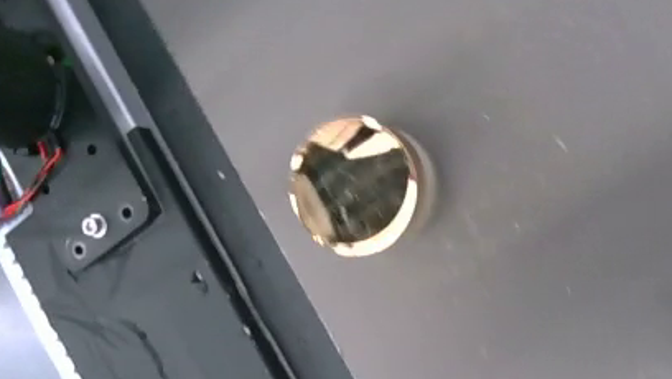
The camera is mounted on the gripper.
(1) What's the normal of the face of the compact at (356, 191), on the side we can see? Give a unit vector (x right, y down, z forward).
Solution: [-0.30, -0.02, -0.95]
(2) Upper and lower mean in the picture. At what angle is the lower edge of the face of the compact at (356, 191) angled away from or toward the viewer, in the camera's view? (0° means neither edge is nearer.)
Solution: 1 degree toward the viewer.
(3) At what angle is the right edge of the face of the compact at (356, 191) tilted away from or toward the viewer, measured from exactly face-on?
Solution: 16 degrees toward the viewer.
